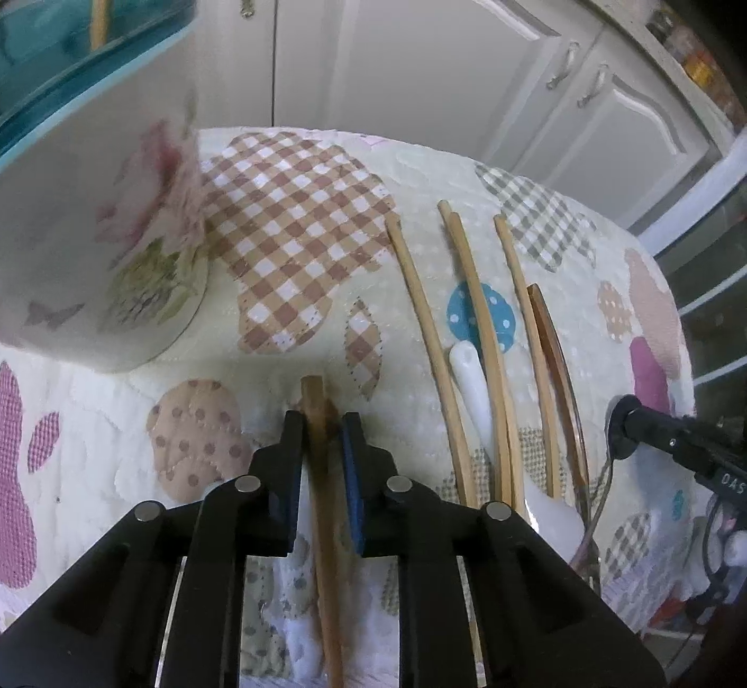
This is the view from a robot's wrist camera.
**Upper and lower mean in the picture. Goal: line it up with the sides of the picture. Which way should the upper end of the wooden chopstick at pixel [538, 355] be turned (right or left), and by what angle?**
turn it 12 degrees right

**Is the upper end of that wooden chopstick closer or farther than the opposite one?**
farther

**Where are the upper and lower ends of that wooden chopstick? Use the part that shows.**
[495, 216] and [553, 499]

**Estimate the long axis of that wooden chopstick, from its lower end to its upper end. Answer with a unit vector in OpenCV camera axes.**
[-0.10, -0.95, 0.31]

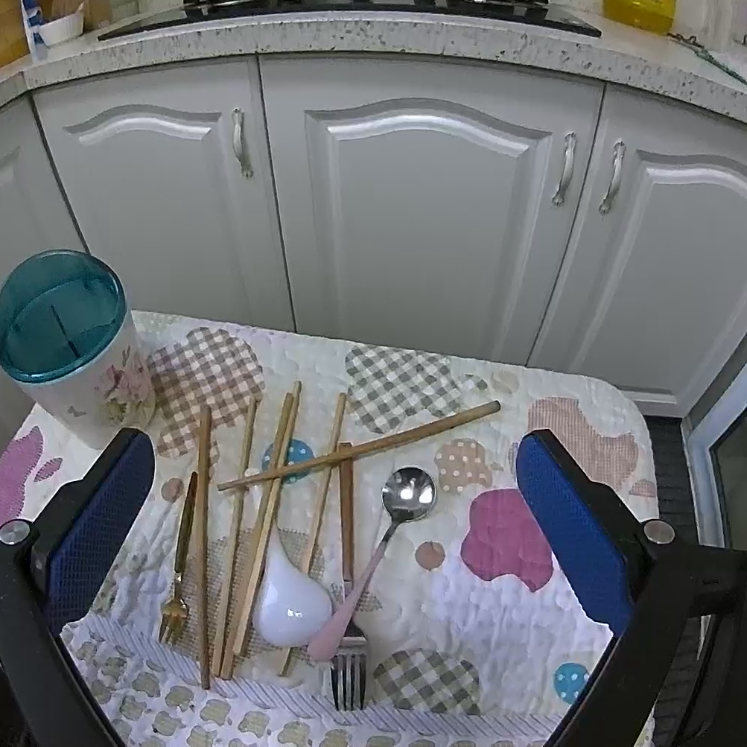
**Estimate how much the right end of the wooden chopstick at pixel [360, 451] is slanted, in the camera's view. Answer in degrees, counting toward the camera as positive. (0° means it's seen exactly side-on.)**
-10

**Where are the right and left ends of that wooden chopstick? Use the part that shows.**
[500, 404] and [217, 487]

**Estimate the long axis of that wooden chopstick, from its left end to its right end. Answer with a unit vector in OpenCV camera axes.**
[0.94, -0.25, 0.23]

